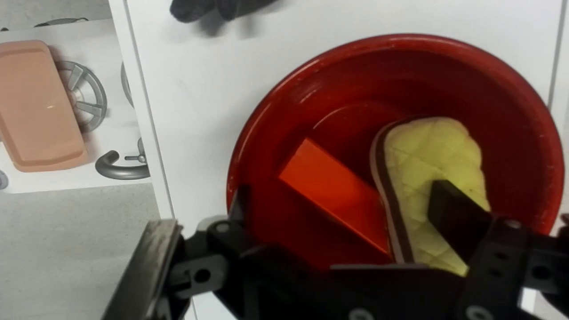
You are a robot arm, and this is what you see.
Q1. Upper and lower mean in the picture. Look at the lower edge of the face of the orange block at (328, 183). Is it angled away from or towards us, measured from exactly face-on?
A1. Away from us.

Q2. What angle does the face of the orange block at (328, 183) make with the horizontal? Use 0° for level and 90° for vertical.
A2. 11 degrees.

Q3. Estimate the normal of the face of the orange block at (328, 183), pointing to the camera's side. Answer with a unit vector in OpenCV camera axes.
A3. (0.03, 0.12, -0.99)

